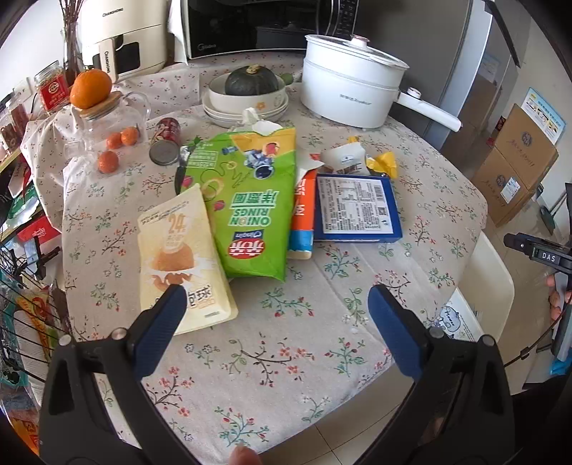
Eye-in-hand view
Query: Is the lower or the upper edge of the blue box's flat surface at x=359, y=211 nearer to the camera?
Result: Lower.
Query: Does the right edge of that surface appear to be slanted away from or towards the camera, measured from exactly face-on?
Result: Away.
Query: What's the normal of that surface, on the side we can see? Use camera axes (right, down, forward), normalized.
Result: x=0.09, y=-0.37, z=-0.93
